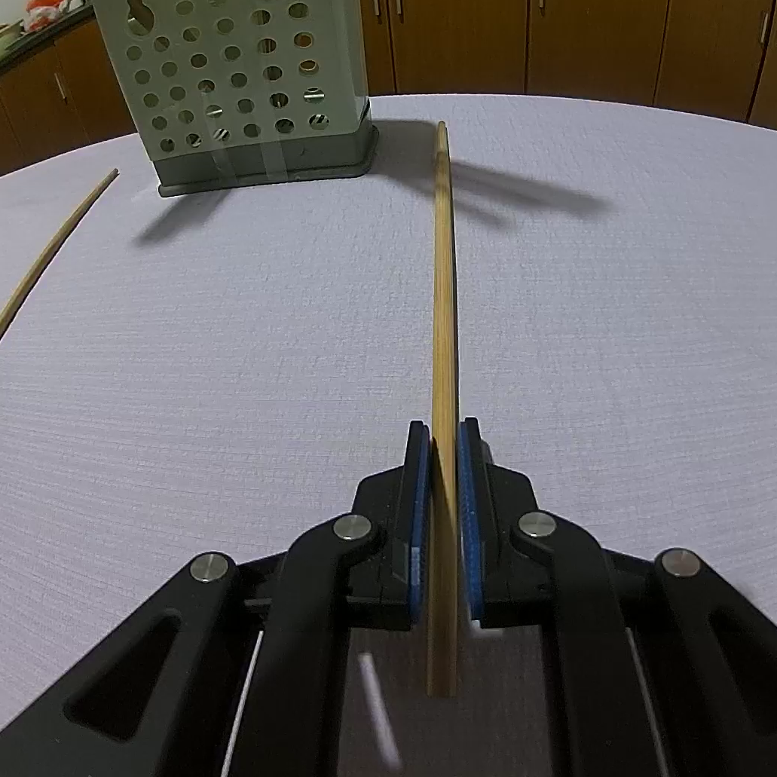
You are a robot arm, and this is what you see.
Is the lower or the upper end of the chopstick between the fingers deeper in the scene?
The upper end
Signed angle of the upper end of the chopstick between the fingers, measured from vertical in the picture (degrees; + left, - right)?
0
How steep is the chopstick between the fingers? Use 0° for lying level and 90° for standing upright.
1 deg
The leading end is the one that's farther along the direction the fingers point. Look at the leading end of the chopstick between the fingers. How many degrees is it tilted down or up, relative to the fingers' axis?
34 deg up
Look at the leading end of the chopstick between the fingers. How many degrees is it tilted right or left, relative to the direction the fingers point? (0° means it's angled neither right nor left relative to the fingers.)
0 deg
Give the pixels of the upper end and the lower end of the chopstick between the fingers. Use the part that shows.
x=444, y=122 and x=444, y=697
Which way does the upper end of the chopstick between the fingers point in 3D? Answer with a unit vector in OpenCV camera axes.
[0.07, -0.84, 0.54]
